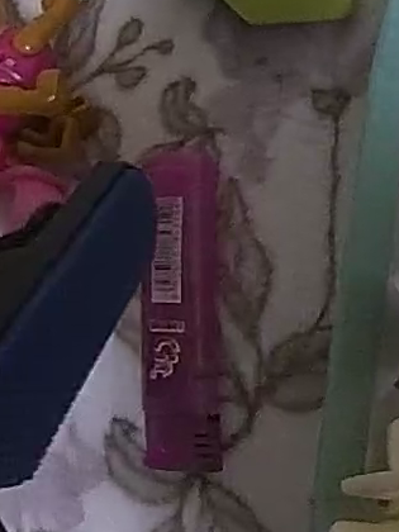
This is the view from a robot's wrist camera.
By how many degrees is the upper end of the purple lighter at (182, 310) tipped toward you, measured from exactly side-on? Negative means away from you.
-4
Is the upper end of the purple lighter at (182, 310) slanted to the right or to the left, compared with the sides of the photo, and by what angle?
1° to the right
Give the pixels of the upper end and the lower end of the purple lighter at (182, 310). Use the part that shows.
(188, 147) and (185, 471)
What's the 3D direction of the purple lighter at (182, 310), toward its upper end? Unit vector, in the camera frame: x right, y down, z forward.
(0.05, -0.99, 0.13)
